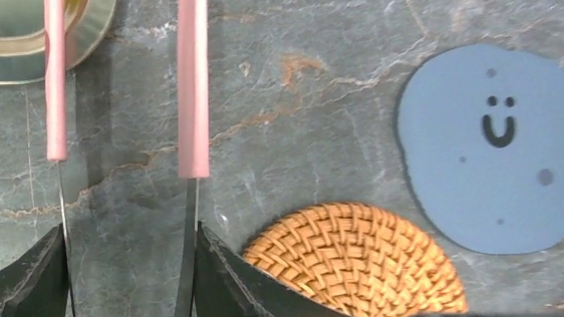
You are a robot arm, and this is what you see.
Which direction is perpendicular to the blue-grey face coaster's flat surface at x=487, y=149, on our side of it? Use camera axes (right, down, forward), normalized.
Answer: x=0.39, y=-0.08, z=-0.92
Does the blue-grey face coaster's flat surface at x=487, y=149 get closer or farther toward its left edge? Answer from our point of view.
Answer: closer
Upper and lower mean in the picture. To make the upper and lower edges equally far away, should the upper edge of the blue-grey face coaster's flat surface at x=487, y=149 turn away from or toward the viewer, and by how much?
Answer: turn it 7° toward the viewer
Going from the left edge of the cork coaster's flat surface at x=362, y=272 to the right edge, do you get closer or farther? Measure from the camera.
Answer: farther
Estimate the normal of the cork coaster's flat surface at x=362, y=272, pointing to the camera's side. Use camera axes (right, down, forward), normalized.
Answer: x=0.38, y=-0.09, z=-0.92
